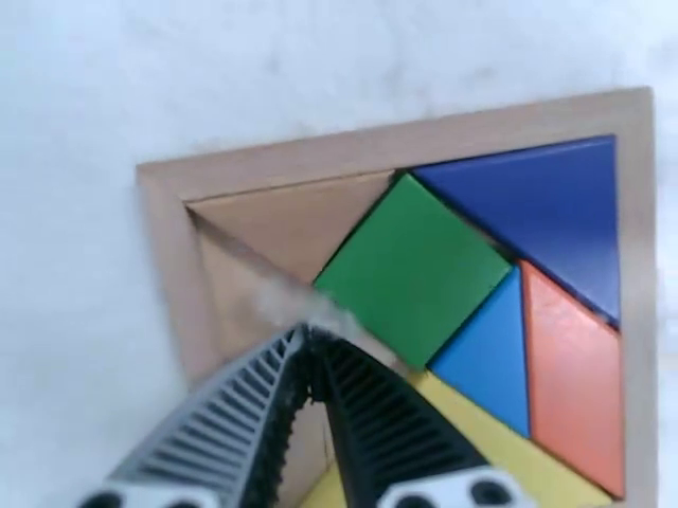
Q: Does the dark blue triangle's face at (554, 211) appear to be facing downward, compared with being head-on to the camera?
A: Yes
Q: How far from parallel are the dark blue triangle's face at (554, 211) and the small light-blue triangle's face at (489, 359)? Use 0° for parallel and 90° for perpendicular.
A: 1 degree
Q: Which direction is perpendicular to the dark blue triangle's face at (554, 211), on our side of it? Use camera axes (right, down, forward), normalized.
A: [0.06, 0.26, -0.96]
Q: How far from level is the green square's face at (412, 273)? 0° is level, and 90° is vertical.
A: 2 degrees
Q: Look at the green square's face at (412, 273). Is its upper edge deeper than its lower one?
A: No
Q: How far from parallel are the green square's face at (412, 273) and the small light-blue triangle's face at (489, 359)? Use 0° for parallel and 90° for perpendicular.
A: 2 degrees
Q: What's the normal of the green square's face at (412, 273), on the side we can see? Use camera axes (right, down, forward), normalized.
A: [0.02, 0.28, -0.96]
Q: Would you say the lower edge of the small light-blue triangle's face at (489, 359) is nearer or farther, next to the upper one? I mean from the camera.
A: Farther
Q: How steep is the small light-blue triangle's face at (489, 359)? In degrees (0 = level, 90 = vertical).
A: 3 degrees
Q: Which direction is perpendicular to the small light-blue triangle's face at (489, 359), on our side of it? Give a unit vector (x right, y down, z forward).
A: [0.05, 0.27, -0.96]
